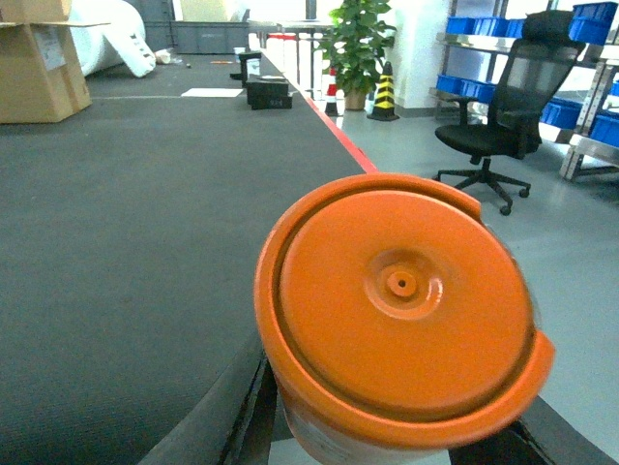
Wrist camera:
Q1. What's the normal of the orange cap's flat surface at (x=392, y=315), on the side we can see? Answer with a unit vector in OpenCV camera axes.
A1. (-0.01, -0.21, -0.98)

